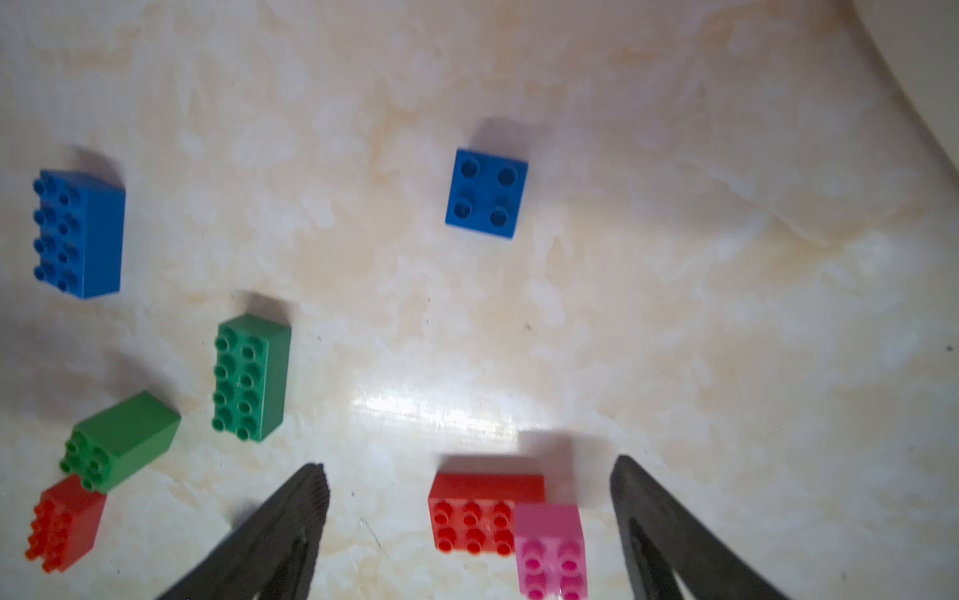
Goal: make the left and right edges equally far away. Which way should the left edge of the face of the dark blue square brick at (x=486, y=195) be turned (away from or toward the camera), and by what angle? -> turn it toward the camera by 10 degrees
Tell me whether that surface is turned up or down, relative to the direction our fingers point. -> up
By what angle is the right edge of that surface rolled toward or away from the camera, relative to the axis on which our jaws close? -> toward by 13 degrees
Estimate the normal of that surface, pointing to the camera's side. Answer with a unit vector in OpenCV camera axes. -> x=-0.20, y=0.23, z=-0.95
